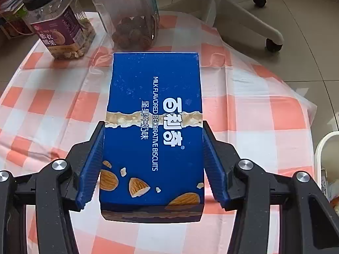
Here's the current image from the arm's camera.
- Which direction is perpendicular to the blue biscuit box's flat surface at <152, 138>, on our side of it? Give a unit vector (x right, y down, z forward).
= (0.03, -0.23, -0.97)
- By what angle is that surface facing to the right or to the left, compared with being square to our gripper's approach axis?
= 3° to the left.
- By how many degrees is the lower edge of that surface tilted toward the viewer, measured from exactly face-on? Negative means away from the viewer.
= 10
